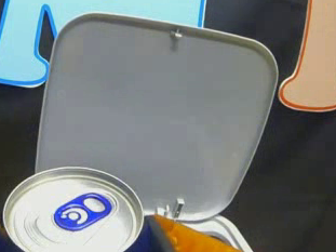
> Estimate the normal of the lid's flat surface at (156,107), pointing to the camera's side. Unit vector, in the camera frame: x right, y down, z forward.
x=0.11, y=0.40, z=-0.91
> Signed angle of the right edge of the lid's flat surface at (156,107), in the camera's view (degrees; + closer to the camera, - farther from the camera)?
-5
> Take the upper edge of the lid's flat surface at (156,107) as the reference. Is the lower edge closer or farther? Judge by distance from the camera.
farther
